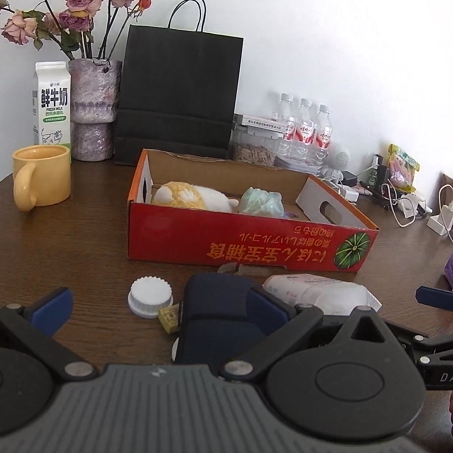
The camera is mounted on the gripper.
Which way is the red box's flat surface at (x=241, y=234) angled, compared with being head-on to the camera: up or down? Down.
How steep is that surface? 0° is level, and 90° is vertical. 87 degrees.
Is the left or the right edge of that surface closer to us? The left edge.
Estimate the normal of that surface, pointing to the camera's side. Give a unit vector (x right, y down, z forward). (0.19, 0.54, -0.82)
